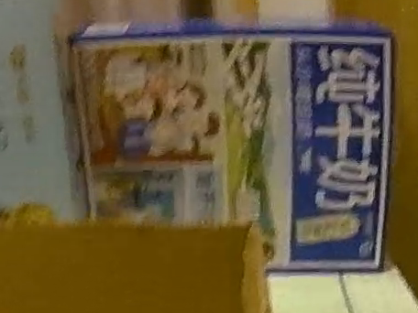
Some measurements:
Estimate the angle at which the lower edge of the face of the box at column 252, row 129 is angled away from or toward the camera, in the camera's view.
15 degrees away from the camera.
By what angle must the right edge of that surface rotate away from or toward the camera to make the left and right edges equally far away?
Turn it 5 degrees toward the camera.
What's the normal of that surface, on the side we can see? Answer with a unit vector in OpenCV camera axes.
x=0.02, y=0.29, z=-0.96
